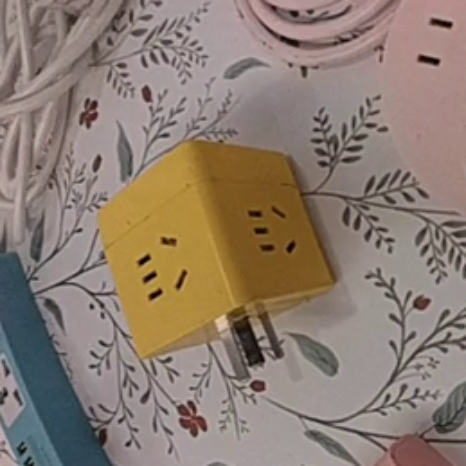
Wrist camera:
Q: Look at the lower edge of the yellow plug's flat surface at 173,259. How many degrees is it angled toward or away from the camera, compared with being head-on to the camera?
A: Away by 5 deg.
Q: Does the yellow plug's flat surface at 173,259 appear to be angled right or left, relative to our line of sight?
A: Left.
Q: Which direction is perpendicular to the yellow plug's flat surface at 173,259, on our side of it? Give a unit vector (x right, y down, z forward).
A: x=-0.64, y=0.02, z=-0.77
